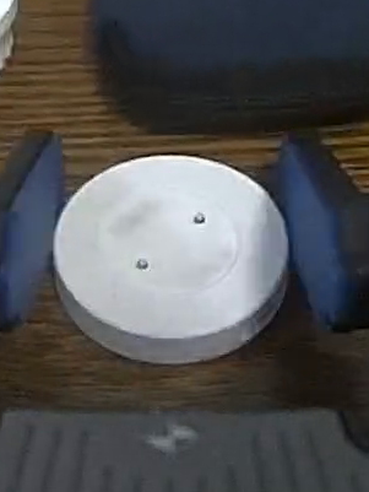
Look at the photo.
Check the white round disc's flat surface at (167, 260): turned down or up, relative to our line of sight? Up
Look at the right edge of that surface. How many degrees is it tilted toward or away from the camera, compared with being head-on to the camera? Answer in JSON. {"direction": "toward", "degrees": 1}
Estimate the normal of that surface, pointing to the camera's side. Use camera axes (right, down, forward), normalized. x=0.00, y=-0.52, z=-0.86
